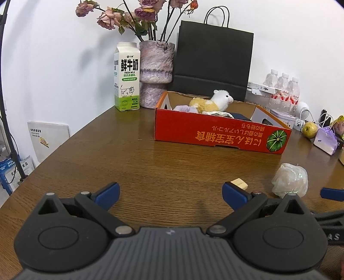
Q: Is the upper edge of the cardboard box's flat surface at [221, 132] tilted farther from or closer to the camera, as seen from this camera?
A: Closer to the camera
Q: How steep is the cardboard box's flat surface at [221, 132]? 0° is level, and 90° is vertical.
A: 87 degrees
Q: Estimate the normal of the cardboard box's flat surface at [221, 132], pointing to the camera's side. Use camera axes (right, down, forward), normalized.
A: (-0.06, 0.49, -0.87)
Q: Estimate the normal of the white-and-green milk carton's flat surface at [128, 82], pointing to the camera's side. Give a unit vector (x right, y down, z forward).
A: (0.53, 0.41, -0.74)
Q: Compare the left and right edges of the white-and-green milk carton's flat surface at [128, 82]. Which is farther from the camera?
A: The right edge
